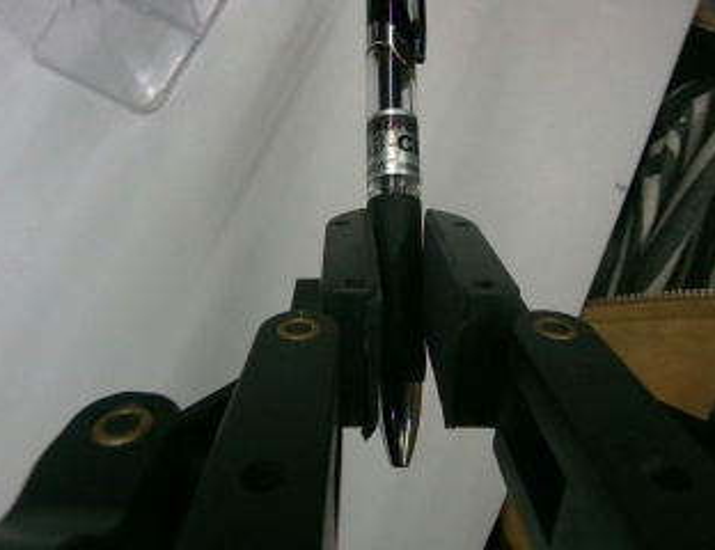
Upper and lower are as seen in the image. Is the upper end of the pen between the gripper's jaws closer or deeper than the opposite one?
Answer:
deeper
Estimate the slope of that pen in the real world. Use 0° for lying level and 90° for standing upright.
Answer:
5 deg
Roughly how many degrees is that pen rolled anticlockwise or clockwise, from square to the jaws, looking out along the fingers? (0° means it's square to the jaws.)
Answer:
2 deg anticlockwise
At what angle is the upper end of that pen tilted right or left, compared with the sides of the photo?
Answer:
2 deg left
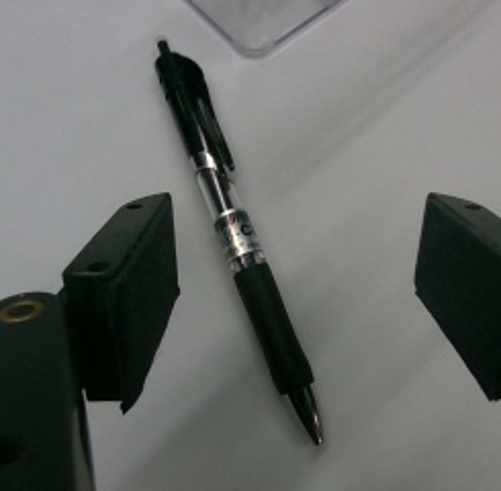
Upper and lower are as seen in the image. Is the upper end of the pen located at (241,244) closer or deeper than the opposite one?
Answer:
deeper
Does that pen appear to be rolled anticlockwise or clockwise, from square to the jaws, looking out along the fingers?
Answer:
anticlockwise
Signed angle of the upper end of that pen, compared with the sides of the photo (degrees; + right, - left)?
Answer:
-21
